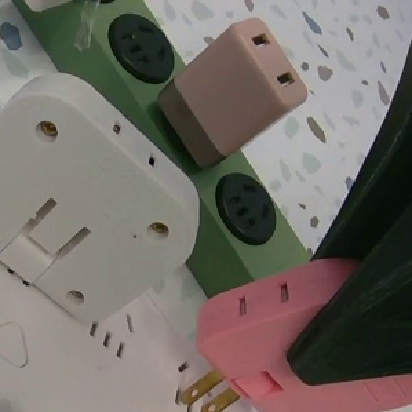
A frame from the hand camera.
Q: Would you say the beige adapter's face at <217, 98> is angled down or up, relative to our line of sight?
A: down
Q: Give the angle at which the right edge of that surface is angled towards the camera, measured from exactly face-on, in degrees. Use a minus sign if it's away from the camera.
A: 25
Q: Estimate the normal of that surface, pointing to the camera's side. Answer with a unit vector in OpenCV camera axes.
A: [-0.44, 0.32, -0.84]
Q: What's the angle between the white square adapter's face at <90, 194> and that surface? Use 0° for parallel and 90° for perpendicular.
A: 26°
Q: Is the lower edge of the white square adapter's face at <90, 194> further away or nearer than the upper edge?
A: further away
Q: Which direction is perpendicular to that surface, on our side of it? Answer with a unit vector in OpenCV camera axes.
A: [-0.05, 0.53, -0.84]
